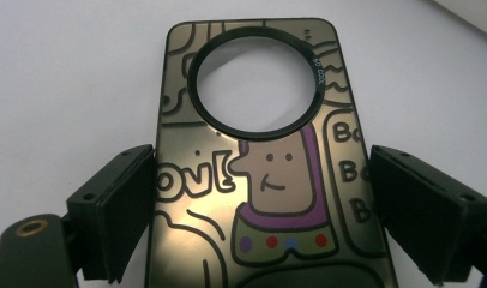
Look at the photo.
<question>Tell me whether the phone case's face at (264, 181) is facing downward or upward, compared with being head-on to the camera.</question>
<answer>Up.</answer>
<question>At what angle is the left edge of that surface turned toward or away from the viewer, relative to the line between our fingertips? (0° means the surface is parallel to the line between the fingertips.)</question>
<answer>2 deg away.</answer>
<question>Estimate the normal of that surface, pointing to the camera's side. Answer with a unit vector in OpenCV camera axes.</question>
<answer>[0.01, -0.33, -0.95]</answer>
